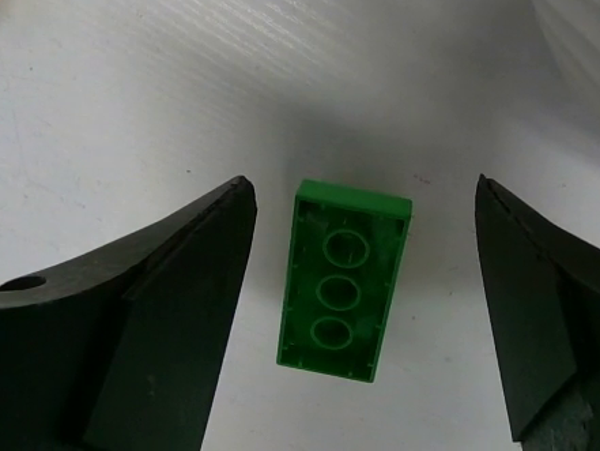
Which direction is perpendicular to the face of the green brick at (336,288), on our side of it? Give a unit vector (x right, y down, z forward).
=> [-0.27, 0.52, -0.81]
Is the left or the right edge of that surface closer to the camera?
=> right
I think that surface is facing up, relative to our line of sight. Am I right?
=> no
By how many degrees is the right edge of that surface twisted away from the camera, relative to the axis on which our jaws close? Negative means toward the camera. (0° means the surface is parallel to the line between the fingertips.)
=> -7
